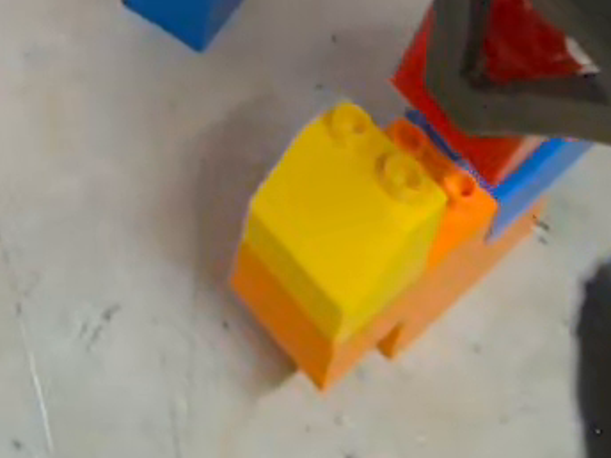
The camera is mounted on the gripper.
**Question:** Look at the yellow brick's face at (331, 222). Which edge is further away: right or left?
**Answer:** Left.

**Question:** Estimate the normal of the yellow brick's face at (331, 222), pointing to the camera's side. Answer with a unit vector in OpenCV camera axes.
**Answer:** x=-0.29, y=0.07, z=-0.95

